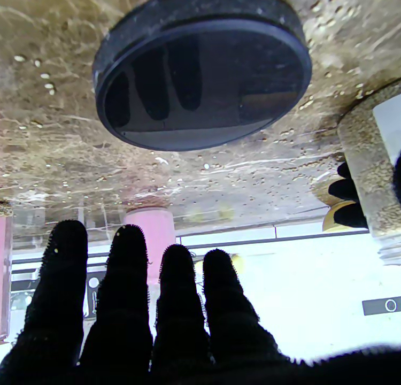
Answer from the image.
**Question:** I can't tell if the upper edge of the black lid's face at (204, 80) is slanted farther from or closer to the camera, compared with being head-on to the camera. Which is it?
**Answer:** Closer.

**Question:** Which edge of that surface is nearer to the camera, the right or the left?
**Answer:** Left.

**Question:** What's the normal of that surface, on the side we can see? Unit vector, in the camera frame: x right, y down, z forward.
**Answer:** x=0.16, y=0.94, z=-0.29

